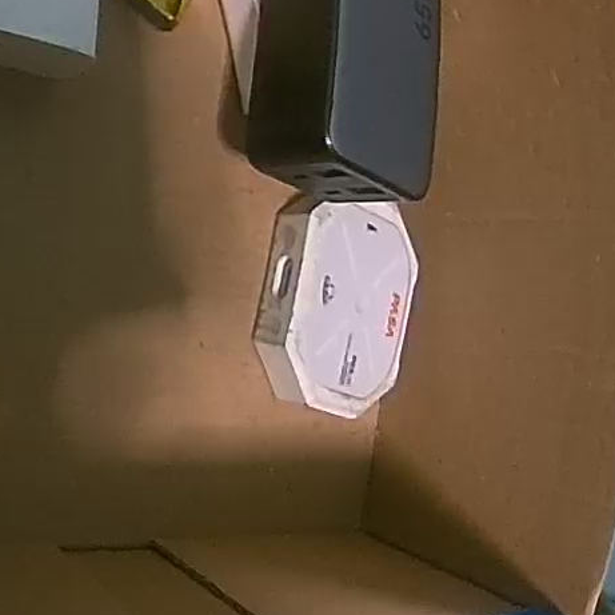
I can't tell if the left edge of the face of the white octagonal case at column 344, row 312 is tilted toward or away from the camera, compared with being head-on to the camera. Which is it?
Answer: toward
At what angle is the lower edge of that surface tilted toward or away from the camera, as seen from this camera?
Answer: 5 degrees away
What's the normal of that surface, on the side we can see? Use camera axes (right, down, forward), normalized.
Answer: (0.61, 0.06, -0.79)
